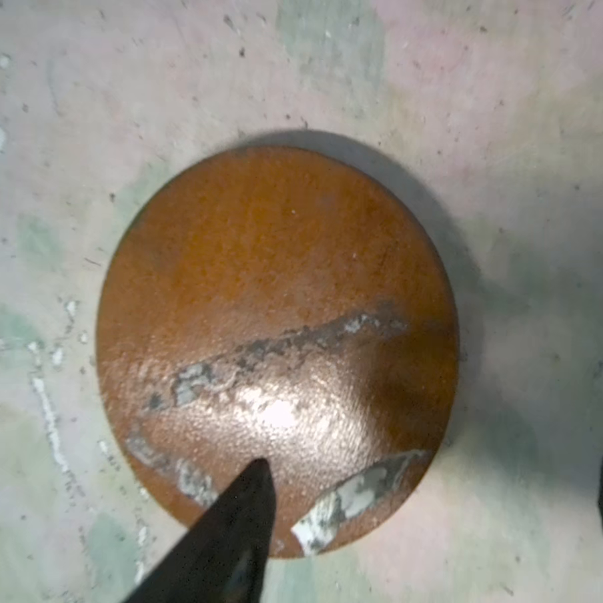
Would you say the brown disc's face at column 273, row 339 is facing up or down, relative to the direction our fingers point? up
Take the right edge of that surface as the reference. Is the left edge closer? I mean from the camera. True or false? false
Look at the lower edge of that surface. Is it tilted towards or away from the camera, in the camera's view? away from the camera
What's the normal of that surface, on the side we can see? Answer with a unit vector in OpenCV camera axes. x=-0.38, y=0.18, z=-0.91
